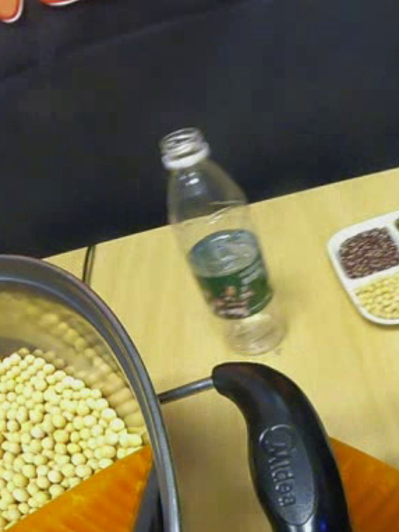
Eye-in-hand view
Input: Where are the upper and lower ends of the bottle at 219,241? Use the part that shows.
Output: 178,130 and 261,353
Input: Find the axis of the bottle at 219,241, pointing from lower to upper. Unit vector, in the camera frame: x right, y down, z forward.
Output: [-0.30, -0.82, -0.49]
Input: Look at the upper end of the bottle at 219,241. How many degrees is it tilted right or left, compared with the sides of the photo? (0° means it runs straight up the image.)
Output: Left by 20 degrees.
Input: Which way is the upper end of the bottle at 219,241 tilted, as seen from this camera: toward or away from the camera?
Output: Toward.
